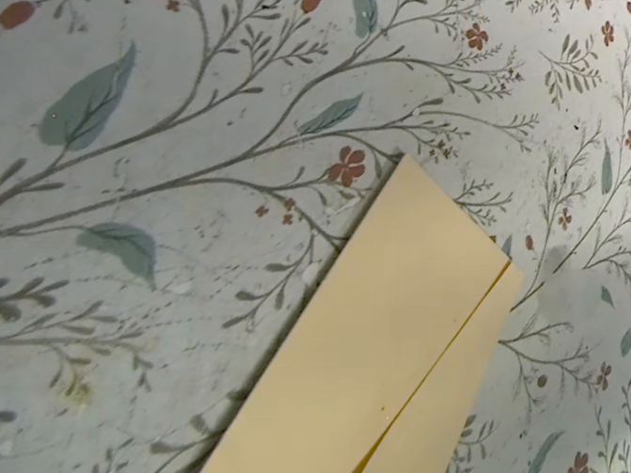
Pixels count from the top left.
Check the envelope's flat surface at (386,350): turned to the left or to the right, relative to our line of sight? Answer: right
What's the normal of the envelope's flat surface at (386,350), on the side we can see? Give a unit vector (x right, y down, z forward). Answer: x=0.66, y=-0.01, z=-0.75
